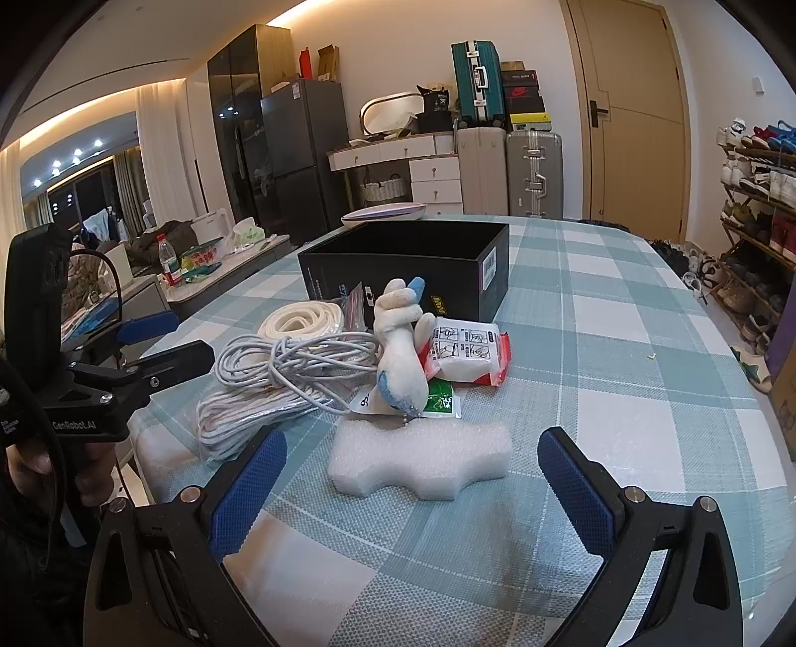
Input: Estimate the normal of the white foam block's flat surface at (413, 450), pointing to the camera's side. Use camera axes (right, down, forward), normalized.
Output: [-0.15, -0.84, -0.52]
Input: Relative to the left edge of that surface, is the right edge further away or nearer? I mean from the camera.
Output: Nearer.
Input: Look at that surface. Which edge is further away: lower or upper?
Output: The upper edge.
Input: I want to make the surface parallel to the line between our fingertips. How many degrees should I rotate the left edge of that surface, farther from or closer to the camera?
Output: Turn it 7° closer to the camera.
